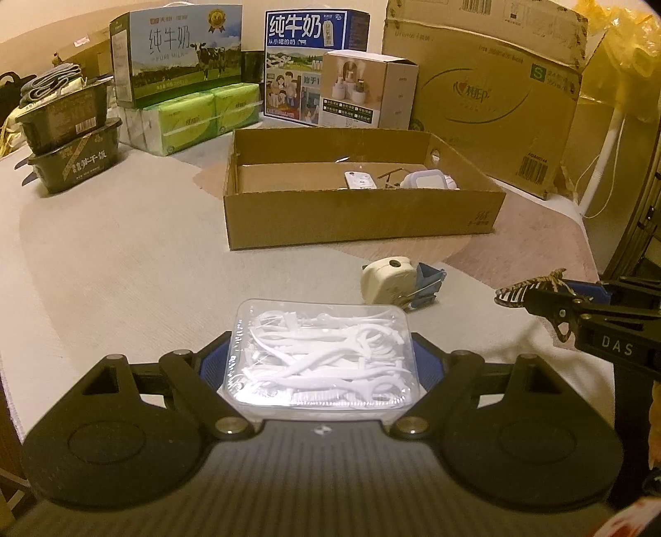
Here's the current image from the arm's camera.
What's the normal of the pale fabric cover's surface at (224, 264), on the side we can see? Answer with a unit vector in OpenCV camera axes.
[0.09, -0.74, -0.67]

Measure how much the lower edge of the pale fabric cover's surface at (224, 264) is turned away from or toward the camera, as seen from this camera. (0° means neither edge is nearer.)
49° toward the camera.

